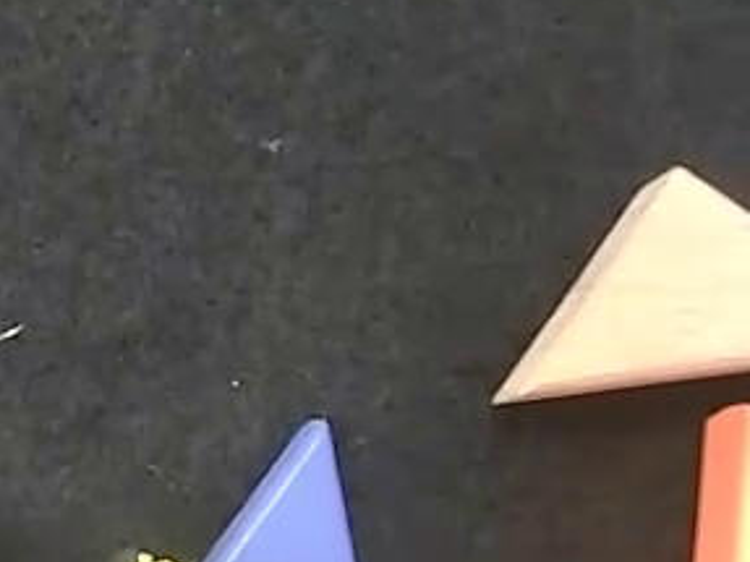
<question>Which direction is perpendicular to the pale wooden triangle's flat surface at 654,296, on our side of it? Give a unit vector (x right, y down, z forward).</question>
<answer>(0.18, -0.19, -0.96)</answer>
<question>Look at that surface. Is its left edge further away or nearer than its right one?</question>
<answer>nearer</answer>
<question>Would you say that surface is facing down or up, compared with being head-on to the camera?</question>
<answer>up</answer>
